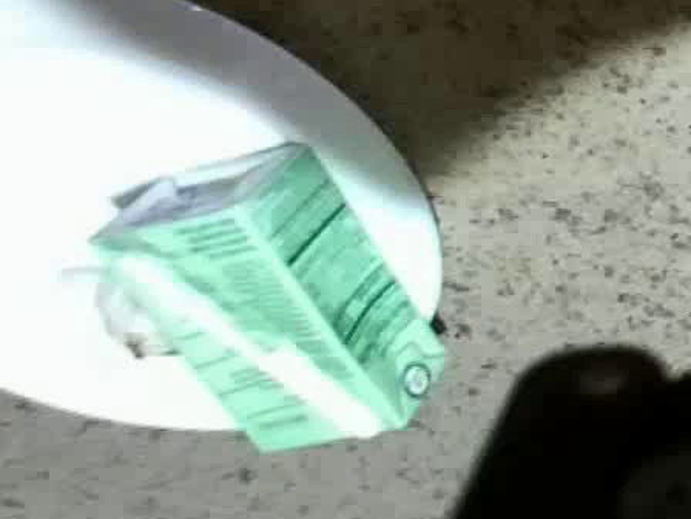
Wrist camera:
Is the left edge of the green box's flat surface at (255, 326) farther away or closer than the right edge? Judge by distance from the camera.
farther away
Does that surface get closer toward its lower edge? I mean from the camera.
no
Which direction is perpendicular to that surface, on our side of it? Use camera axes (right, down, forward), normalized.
(-0.41, 0.64, -0.65)
